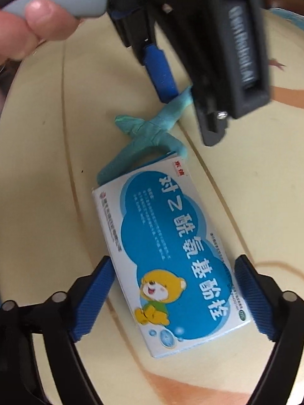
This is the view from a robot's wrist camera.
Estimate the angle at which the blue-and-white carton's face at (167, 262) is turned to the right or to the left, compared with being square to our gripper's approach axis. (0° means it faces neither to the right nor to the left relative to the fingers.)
2° left.
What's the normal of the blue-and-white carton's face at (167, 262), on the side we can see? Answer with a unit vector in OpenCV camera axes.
x=-0.14, y=-0.29, z=-0.95
